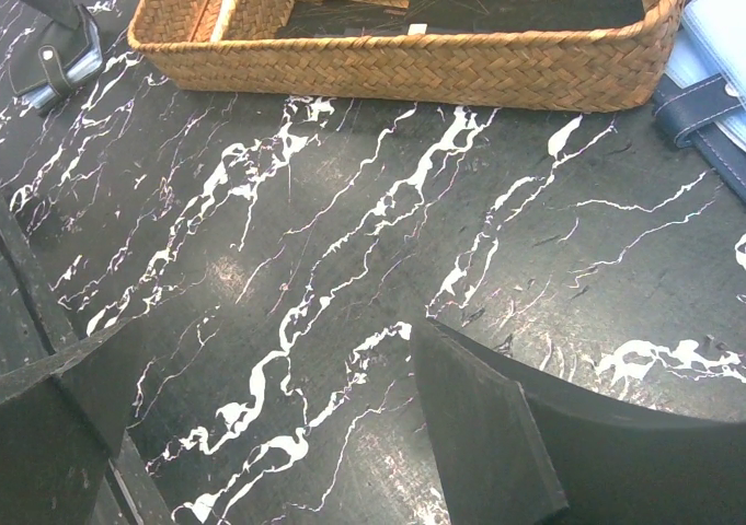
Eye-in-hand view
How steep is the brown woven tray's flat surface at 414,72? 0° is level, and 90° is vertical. 84 degrees
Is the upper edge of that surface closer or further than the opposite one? Closer
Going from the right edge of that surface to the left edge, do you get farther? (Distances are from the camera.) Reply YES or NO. YES
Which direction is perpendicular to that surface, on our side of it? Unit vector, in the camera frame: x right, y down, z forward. (-0.33, 0.90, -0.27)
